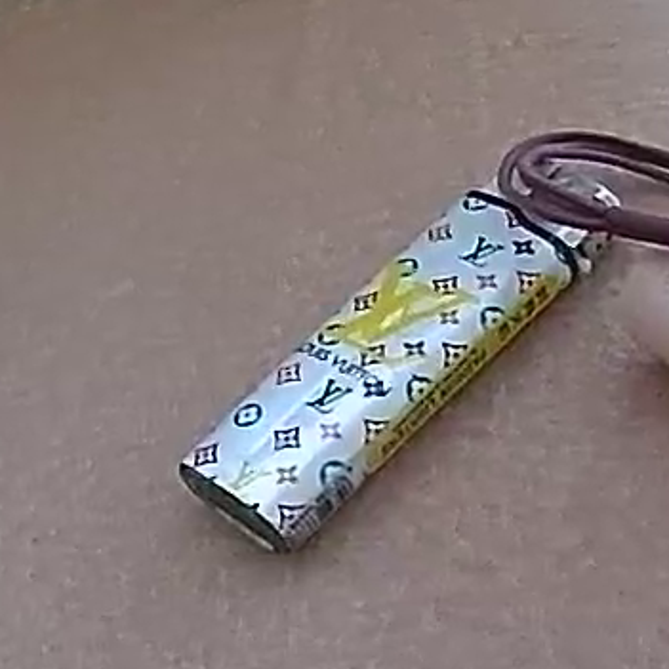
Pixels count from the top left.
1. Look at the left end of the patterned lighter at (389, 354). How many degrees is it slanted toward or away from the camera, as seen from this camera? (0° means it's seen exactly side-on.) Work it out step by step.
Ends: left (222, 518); right (557, 195)
Axis, right to left (right, down, forward): x=-0.66, y=0.66, z=-0.36
Result: toward the camera by 23 degrees
